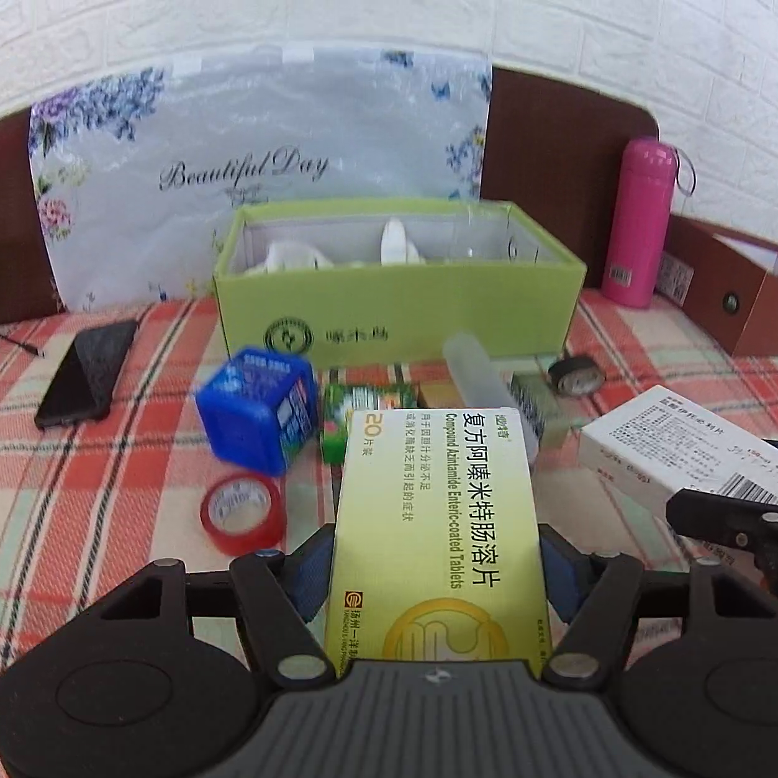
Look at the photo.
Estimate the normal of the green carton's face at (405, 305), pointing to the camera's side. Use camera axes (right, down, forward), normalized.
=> [0.17, 0.65, -0.74]
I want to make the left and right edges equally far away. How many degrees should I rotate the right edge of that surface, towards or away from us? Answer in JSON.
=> {"turn": "towards", "degrees": 13}
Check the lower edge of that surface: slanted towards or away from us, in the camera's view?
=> away
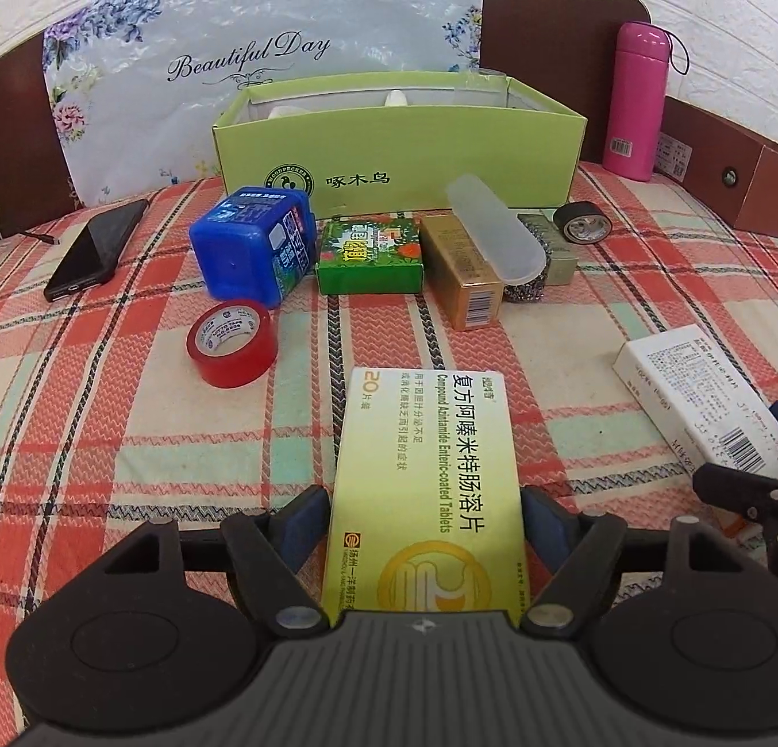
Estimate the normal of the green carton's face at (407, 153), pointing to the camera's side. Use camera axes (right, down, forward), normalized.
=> [0.16, 0.77, -0.62]
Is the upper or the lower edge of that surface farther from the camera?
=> the lower edge
